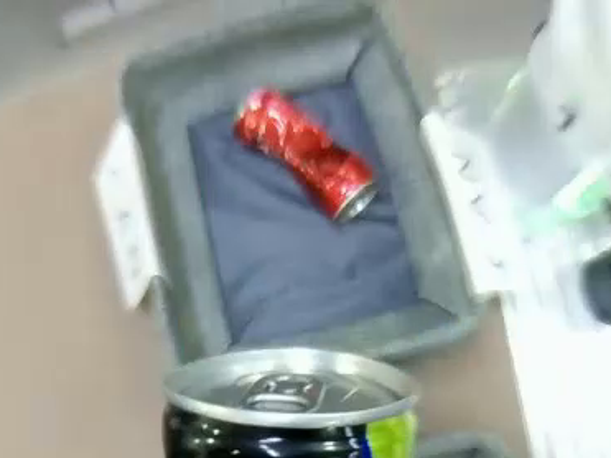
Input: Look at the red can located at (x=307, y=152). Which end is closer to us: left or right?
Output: right
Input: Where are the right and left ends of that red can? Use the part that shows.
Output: (x=366, y=206) and (x=246, y=100)
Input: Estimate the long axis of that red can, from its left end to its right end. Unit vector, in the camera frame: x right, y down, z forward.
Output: x=0.68, y=0.67, z=-0.31
